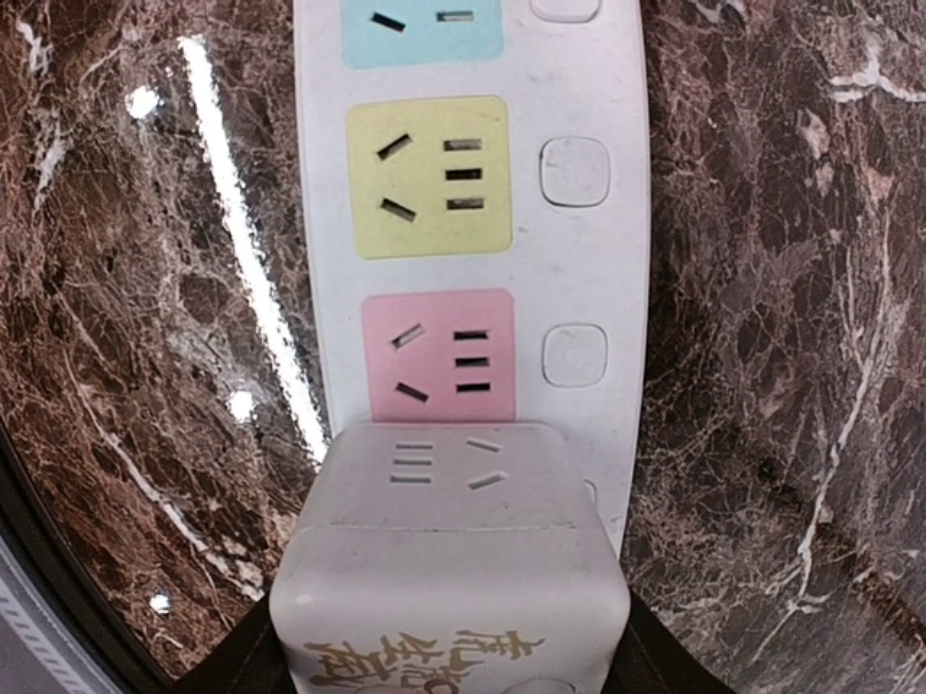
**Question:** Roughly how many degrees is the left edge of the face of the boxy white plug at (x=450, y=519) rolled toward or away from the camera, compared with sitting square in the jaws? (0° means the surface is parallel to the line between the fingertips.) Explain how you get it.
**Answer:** Normal (right, down, forward): (0.03, -0.93, -0.37)
Line between the fingertips: (1.00, -0.01, 0.02)
Result: 2 degrees toward.

